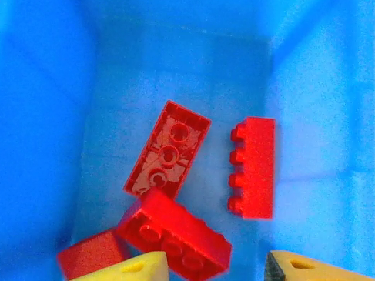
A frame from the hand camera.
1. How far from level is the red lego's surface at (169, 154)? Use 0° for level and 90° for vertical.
0°
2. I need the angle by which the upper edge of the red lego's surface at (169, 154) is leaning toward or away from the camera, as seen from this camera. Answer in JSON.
{"direction": "away", "degrees": 8}
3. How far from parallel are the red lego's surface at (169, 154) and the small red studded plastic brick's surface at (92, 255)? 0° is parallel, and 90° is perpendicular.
3°
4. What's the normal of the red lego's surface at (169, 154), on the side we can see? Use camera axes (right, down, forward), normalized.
(0.09, -0.18, -0.98)
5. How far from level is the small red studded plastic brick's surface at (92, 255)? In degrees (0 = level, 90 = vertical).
3°
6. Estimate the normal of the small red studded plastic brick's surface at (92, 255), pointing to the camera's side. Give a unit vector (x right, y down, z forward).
(0.04, -0.20, -0.98)
